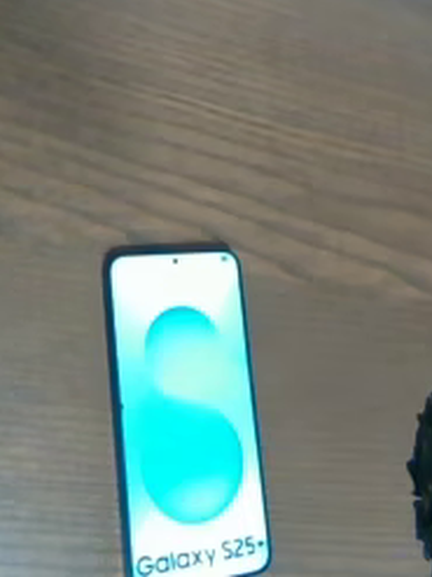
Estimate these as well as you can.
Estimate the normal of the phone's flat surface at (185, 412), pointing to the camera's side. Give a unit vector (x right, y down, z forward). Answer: (0.48, -0.08, -0.87)
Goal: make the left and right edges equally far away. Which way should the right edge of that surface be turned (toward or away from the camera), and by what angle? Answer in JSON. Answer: {"turn": "toward", "degrees": 26}
